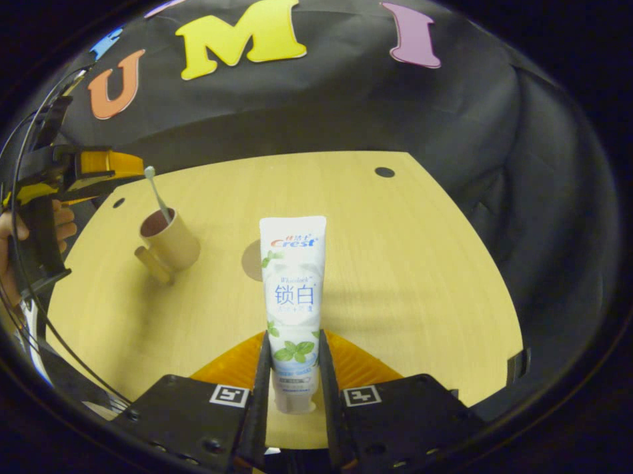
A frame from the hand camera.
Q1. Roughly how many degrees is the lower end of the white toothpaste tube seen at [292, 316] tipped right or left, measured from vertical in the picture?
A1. 1° right

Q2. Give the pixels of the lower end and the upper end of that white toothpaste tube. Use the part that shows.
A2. [294, 413] and [291, 215]

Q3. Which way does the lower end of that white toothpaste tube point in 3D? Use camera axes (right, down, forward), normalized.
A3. [0.00, 1.00, 0.02]

